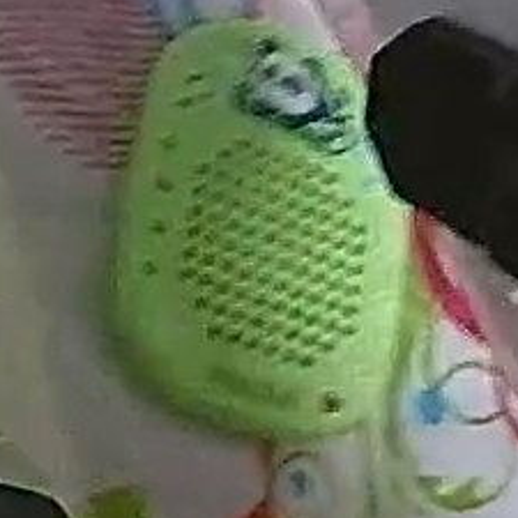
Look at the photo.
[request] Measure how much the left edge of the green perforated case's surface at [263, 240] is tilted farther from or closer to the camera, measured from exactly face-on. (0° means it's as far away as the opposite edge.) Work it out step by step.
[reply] Normal (right, down, forward): x=0.53, y=-0.27, z=-0.80
Result: Closer to the camera by 34 degrees
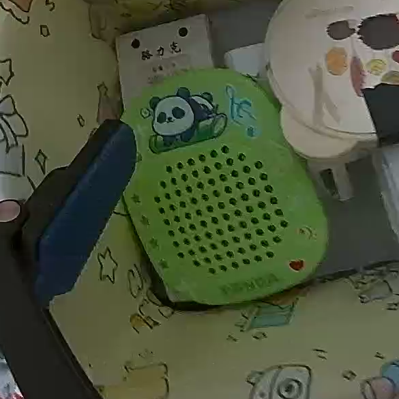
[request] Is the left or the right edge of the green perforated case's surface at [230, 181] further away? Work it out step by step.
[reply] Normal (right, down, forward): x=-0.31, y=0.17, z=-0.94
Result: The left edge
